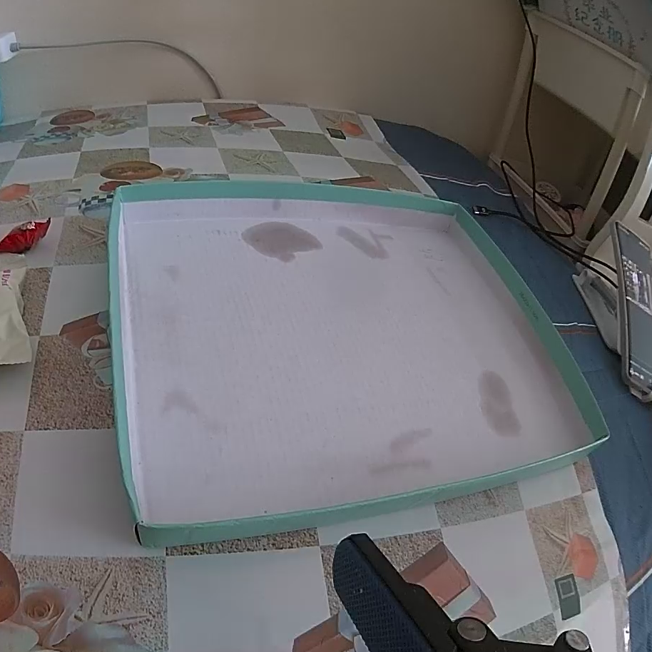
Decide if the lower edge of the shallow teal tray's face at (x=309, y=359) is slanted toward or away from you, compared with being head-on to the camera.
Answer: Toward
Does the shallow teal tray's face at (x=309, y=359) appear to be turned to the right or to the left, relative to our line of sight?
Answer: Right
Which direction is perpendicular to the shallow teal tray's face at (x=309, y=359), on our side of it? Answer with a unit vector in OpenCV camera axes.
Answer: x=0.28, y=-0.67, z=-0.68
